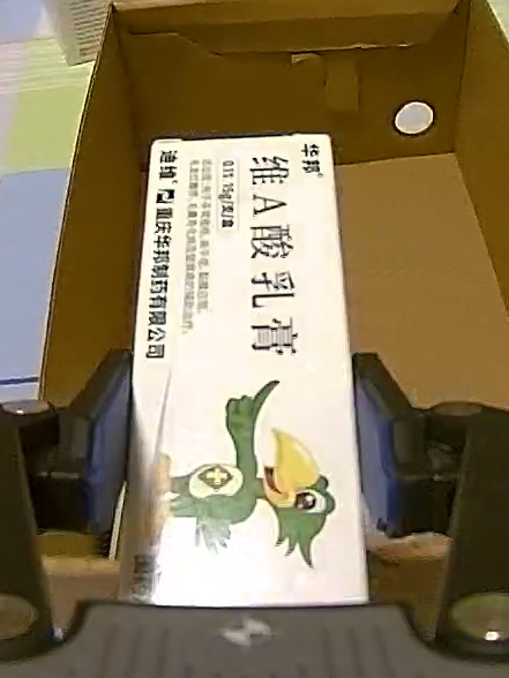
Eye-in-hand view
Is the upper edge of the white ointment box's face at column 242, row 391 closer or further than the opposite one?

further

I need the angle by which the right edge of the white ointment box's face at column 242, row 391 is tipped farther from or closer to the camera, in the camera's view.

closer by 5 degrees

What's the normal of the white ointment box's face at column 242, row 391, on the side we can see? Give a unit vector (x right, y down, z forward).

x=-0.06, y=-0.53, z=-0.85

